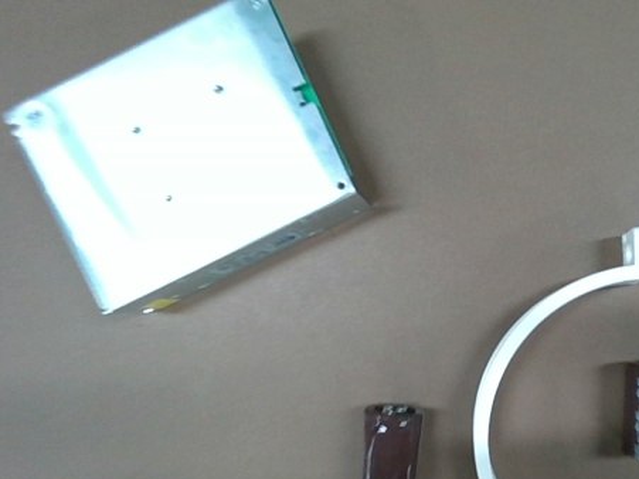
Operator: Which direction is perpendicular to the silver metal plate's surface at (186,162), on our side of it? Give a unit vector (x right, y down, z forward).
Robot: (-0.25, -0.11, -0.96)
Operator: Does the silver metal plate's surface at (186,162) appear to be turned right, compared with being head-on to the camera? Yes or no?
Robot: No
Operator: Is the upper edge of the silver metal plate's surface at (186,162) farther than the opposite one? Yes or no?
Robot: Yes
